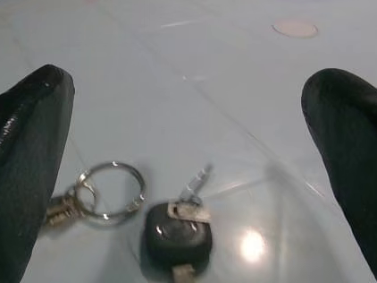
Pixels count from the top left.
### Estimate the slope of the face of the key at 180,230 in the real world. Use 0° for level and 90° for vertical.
7 degrees

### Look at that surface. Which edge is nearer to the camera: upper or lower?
lower

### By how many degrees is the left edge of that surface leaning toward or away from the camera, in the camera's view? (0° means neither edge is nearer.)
toward by 11 degrees

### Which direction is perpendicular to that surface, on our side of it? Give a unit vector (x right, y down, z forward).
[0.17, -0.70, -0.69]

